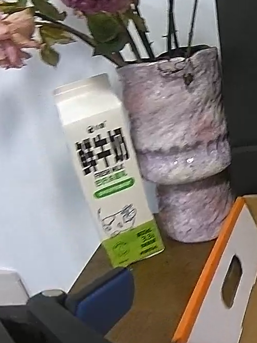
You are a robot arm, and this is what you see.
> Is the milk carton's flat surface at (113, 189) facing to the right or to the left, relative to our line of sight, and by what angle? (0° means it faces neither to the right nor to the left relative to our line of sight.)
12 degrees right.
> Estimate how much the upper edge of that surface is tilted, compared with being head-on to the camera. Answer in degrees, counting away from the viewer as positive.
-18
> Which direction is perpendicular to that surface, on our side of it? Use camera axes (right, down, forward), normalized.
x=0.24, y=0.26, z=-0.94
